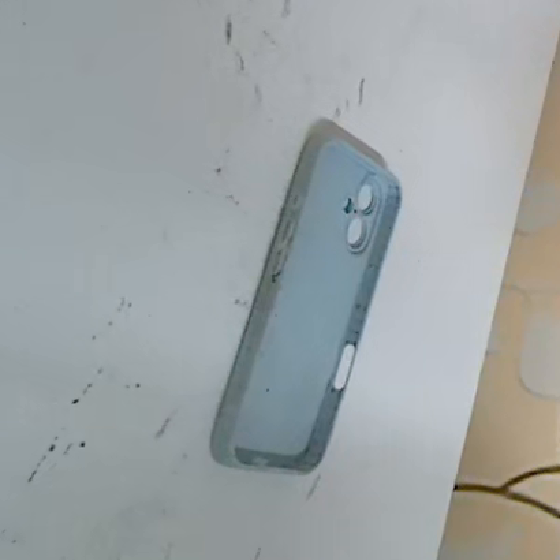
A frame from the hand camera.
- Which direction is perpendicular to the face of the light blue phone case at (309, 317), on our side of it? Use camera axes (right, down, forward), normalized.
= (0.82, 0.15, -0.56)
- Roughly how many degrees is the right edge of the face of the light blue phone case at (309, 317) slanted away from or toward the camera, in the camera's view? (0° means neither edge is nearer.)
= Away by 57 degrees.
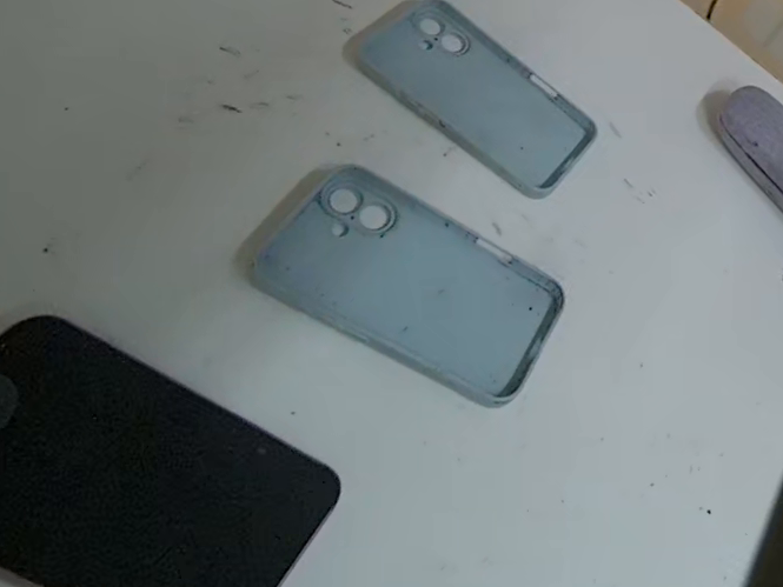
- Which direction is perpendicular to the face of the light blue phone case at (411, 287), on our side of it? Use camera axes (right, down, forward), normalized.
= (0.25, -0.44, -0.86)
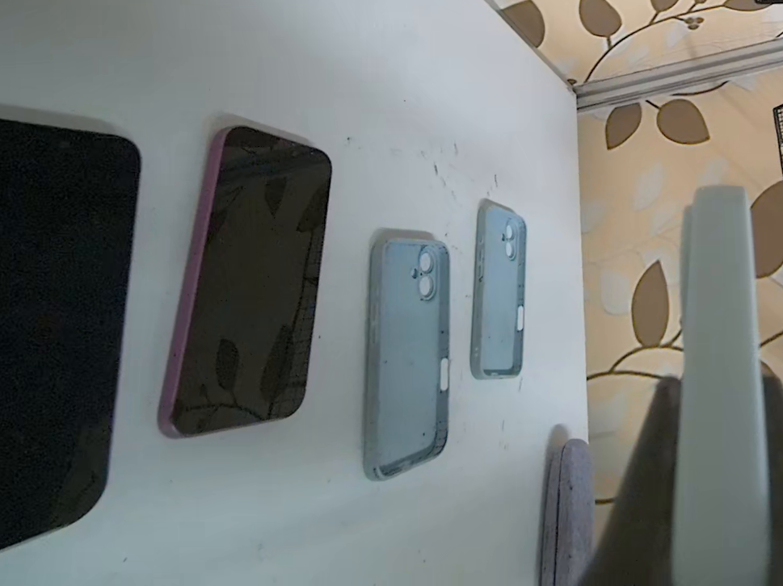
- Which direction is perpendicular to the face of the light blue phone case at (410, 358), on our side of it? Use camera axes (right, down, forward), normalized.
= (0.77, -0.09, -0.63)
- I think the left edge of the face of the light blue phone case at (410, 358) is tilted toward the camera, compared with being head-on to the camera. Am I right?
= Yes.
